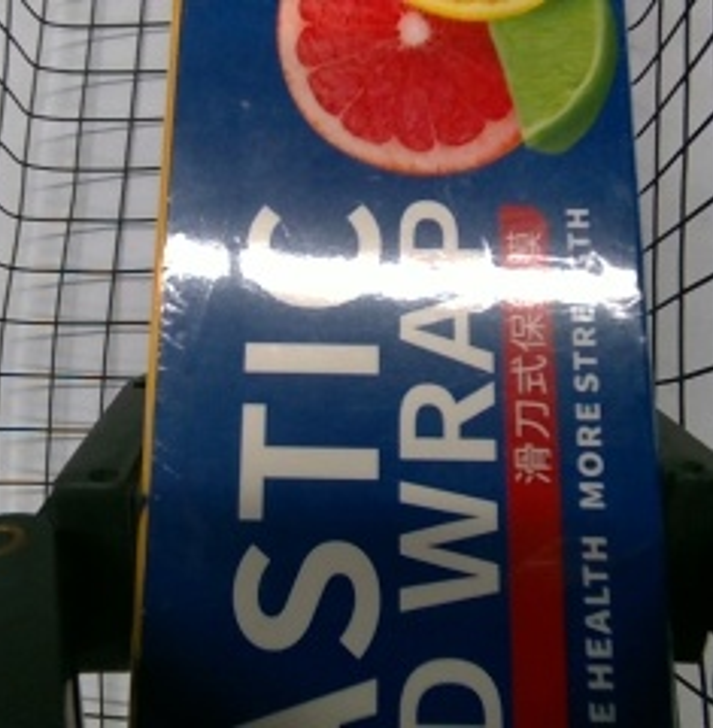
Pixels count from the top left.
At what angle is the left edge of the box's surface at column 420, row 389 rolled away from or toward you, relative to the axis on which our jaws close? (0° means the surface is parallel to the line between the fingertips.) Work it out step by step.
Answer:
Normal (right, down, forward): x=0.04, y=-0.13, z=-0.99
Line between the fingertips: x=1.00, y=0.01, z=0.07
Result: 2 degrees away
